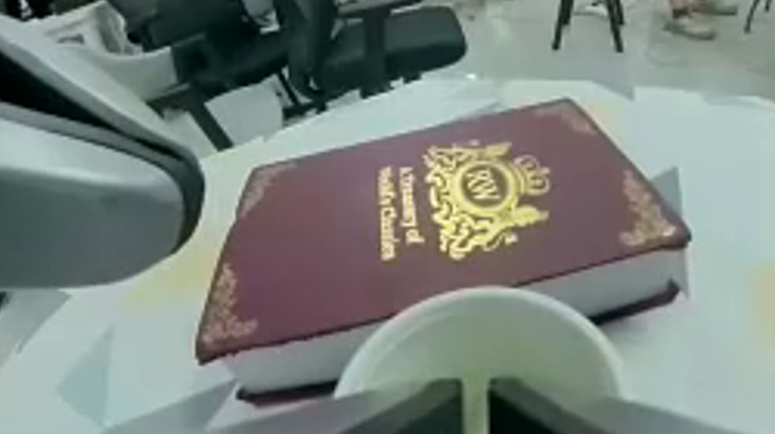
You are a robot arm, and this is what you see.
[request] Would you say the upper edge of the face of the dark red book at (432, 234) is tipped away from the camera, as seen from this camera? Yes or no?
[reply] Yes.
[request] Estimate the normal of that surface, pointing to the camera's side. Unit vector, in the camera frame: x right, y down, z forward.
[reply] (-0.25, -0.74, -0.62)
